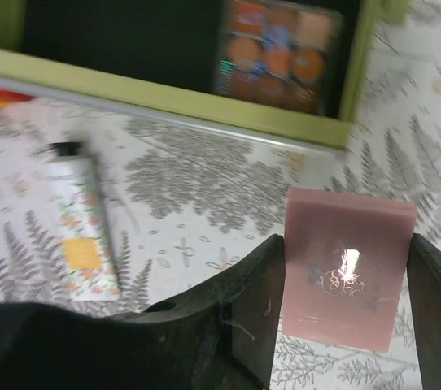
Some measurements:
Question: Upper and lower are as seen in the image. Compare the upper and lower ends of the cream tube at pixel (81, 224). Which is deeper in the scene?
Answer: Lower.

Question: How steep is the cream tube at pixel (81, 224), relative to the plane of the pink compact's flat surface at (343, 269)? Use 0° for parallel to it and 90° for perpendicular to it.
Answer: 7°.

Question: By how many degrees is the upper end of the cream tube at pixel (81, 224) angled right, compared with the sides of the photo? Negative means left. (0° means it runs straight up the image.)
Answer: -11

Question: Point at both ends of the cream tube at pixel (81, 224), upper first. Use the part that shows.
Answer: (66, 142) and (97, 304)

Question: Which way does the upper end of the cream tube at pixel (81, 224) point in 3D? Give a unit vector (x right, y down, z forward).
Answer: (-0.08, -0.98, -0.21)

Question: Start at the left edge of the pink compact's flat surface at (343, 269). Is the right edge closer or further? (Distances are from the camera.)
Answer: Closer.

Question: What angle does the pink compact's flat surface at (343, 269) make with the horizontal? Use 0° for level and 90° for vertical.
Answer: 18°.

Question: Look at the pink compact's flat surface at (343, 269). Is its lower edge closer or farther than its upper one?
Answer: Farther.

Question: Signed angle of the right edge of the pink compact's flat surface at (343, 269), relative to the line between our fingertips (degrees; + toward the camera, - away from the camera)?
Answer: 8

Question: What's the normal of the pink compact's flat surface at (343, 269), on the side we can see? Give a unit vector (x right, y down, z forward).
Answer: (-0.46, 0.34, -0.82)

